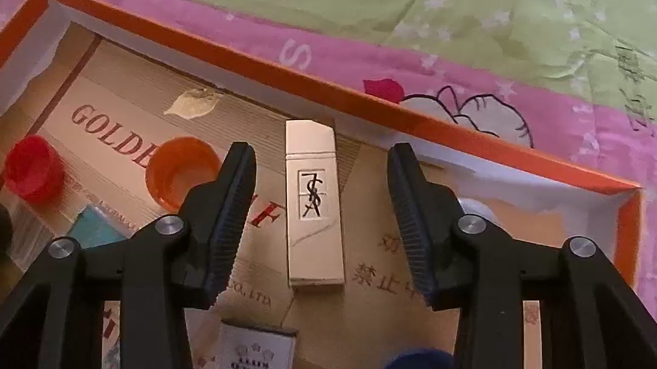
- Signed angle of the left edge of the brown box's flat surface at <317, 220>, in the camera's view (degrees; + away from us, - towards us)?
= -2
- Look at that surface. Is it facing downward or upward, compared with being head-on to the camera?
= up
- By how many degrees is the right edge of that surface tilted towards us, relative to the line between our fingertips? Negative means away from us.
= -3
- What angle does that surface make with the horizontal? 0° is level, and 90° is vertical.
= 5 degrees
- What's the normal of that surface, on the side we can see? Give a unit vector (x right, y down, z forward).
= (0.07, -0.25, -0.97)
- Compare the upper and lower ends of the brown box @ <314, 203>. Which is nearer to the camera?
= lower
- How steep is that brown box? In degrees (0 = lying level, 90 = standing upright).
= 3 degrees
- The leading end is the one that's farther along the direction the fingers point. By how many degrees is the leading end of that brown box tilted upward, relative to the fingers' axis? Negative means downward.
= 41
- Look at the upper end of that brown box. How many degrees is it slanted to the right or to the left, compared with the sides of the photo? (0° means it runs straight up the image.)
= left by 2 degrees
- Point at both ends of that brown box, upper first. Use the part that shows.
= <311, 119> and <318, 286>
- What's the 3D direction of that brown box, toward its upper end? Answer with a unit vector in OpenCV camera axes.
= (-0.05, -0.97, 0.25)
